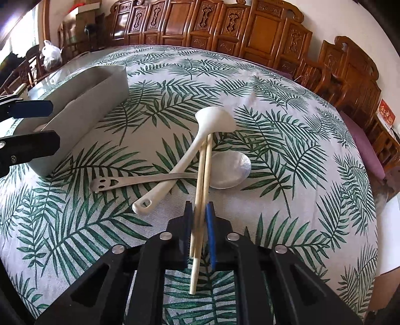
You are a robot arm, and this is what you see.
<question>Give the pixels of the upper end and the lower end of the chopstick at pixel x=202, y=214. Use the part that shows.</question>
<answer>x=211, y=133 and x=192, y=294</answer>
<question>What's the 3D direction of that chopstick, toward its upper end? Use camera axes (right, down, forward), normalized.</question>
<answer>(0.12, -0.83, 0.55)</answer>
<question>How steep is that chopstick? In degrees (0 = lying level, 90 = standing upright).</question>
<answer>4°</answer>
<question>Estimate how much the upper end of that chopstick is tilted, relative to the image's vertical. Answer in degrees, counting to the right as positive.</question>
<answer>7</answer>
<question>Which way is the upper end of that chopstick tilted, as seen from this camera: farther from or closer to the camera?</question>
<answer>farther from the camera</answer>
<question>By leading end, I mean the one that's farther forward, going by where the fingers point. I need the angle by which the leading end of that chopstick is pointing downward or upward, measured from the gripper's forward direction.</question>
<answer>44° upward</answer>
